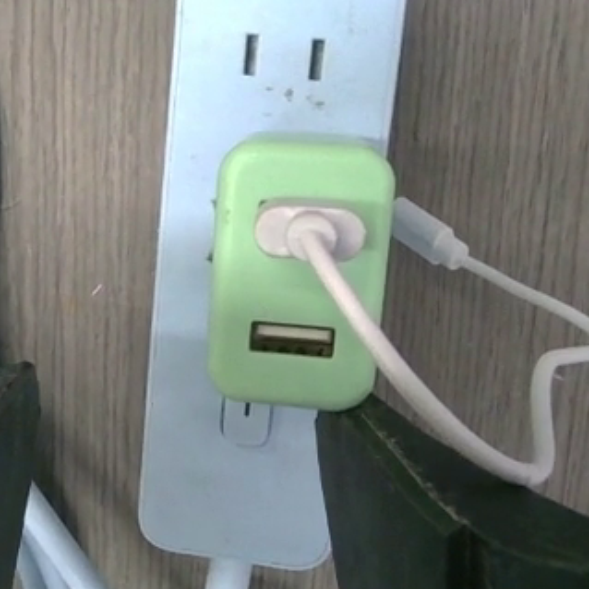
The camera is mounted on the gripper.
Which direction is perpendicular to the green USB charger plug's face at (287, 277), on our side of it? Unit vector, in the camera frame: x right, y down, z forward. [-0.05, 0.18, -0.98]
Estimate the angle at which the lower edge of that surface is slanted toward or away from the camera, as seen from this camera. away by 9 deg
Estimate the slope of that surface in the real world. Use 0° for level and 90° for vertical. 2 deg
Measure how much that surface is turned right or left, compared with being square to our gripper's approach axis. left by 13 deg
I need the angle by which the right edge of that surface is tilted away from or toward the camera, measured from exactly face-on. toward by 3 deg
